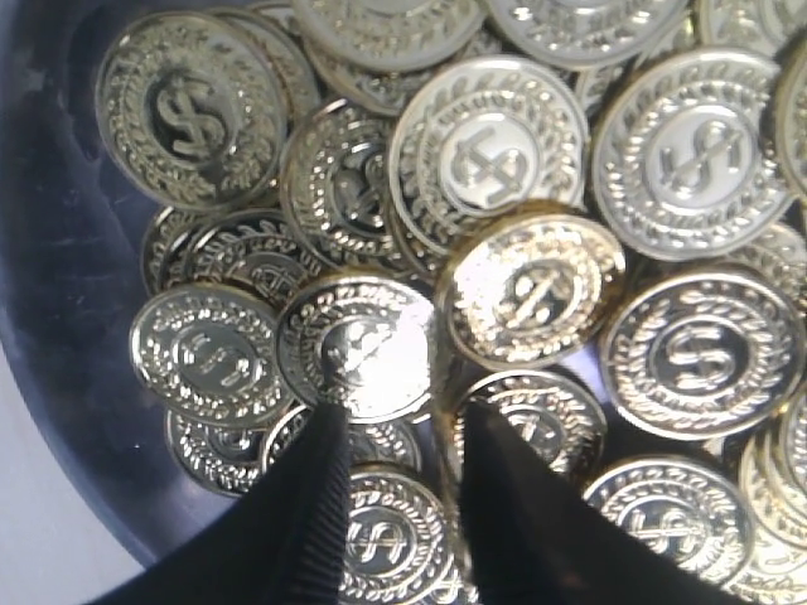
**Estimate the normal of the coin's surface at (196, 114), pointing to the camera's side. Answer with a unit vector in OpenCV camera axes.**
[-0.10, 0.34, -0.93]

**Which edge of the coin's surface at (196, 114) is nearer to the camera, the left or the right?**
The right edge

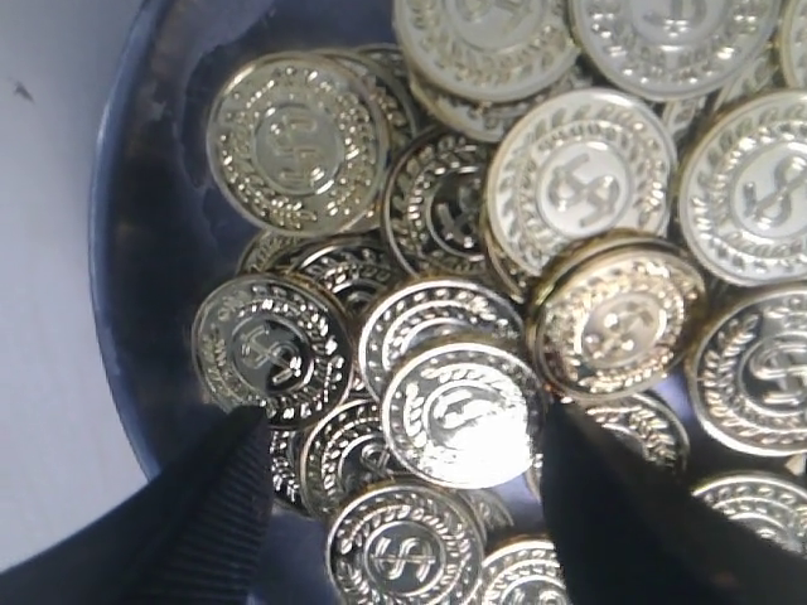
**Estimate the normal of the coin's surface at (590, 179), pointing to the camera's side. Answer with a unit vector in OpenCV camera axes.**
[0.09, 0.26, -0.96]

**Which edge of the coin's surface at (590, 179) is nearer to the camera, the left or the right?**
The left edge

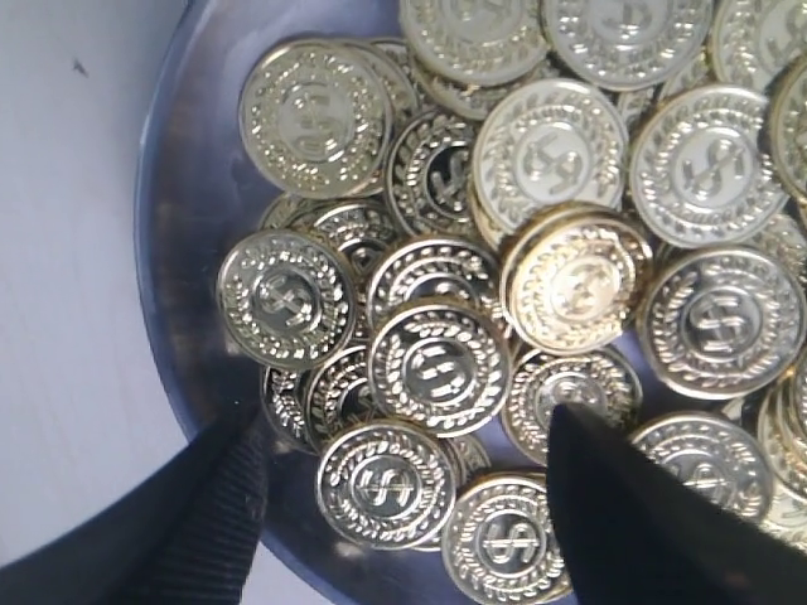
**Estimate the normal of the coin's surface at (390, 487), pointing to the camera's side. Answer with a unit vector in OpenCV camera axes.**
[-0.04, 0.25, -0.97]

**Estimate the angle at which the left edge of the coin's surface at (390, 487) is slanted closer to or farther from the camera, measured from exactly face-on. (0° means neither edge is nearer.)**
4 degrees farther from the camera

